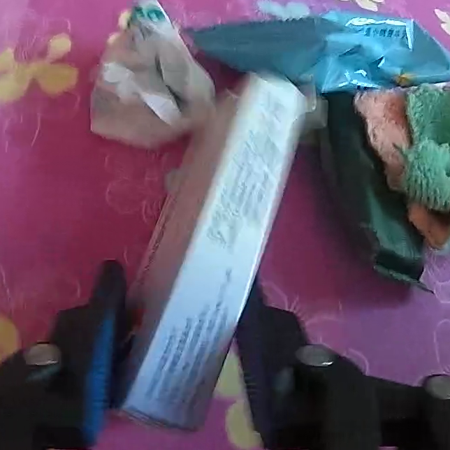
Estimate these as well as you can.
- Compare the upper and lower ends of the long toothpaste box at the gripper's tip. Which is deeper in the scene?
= Upper
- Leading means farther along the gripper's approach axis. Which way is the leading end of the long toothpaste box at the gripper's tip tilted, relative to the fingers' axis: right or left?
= Right
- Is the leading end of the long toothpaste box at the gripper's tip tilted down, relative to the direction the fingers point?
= Nope
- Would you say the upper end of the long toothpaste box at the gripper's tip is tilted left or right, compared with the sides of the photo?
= Right
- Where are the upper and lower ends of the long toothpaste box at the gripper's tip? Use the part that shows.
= (274, 76) and (145, 422)
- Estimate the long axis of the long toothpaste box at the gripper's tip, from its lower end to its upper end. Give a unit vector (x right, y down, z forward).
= [0.29, -0.81, 0.50]
